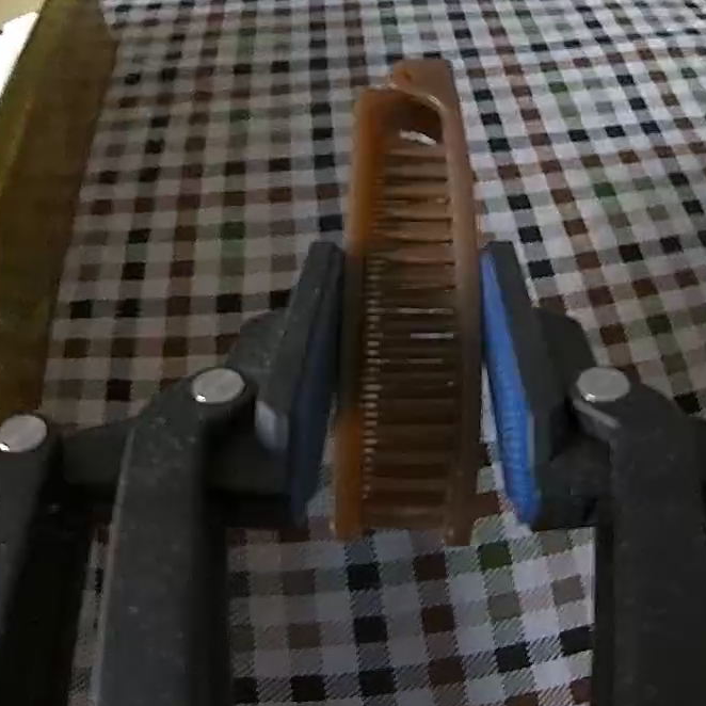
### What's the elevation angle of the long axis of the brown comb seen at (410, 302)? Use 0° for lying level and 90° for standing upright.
15°

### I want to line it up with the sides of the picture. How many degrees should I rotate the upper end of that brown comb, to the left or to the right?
turn it 1° to the right

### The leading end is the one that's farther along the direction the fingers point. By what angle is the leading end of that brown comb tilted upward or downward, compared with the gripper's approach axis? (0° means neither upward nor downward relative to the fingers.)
41° upward

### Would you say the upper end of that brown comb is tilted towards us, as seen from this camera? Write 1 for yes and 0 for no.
0

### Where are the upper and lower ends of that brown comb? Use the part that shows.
(407, 58) and (413, 543)

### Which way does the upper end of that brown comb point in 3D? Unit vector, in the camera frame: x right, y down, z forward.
[0.02, -0.98, 0.19]

